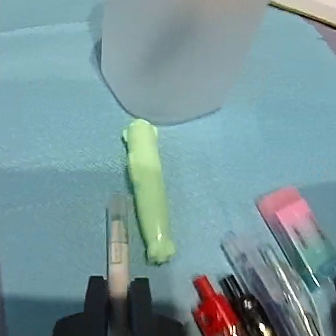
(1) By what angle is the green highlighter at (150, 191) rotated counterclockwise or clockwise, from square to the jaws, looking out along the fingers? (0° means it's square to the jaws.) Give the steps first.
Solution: Ends: upper (137, 119); lower (161, 263)
Axis, lower to upper (right, down, forward): x=-0.17, y=-0.86, z=0.48
Fingers: x=-0.13, y=-0.18, z=0.97
Result: CCW by 9°.
